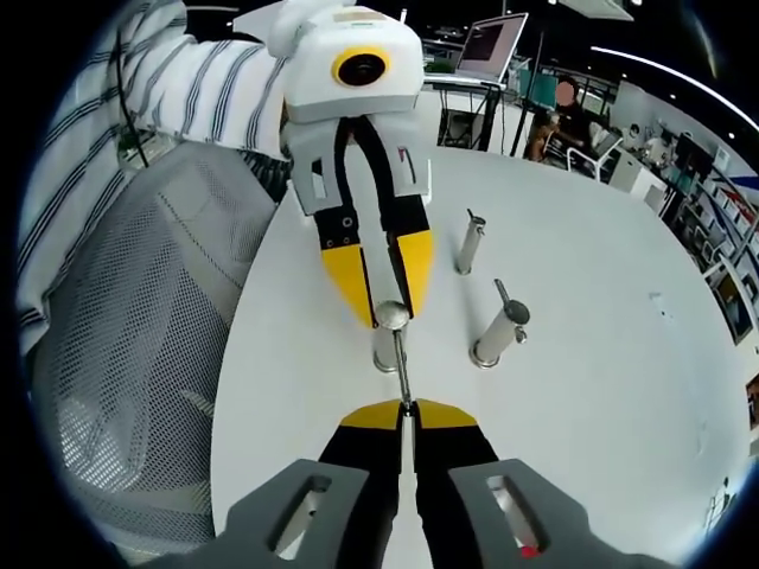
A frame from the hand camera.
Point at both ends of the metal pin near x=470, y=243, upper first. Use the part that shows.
x=481, y=213 and x=459, y=274
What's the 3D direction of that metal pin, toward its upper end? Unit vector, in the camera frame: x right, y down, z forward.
(0.01, -0.63, -0.77)
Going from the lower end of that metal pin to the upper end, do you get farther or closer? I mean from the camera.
Closer.
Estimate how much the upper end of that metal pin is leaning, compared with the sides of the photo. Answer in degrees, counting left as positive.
-19
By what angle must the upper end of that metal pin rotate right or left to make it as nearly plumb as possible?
Turn it left by 1°.
